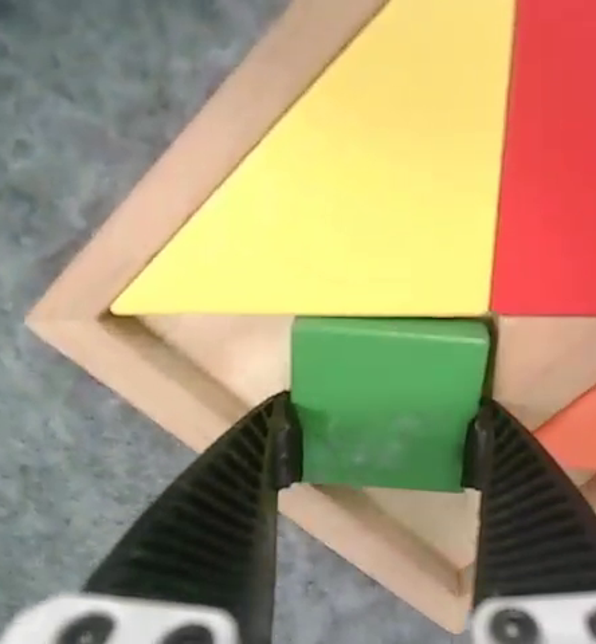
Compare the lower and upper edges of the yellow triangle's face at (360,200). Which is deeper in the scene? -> The lower edge.
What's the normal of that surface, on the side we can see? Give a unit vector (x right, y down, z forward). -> (-0.10, 0.39, -0.91)
